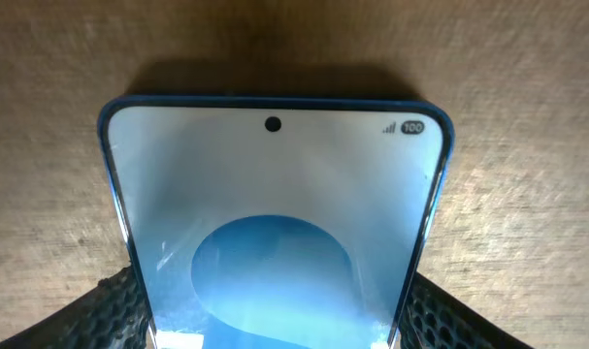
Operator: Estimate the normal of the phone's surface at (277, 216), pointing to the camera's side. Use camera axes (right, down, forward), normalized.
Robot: (0.01, 0.45, -0.89)
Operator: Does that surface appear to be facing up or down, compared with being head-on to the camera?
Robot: down
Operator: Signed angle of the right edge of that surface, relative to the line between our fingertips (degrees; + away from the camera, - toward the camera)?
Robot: -2
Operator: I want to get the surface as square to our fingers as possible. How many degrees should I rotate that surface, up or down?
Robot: turn it up by 1 deg
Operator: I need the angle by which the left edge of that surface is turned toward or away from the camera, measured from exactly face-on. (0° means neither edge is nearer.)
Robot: away by 3 deg
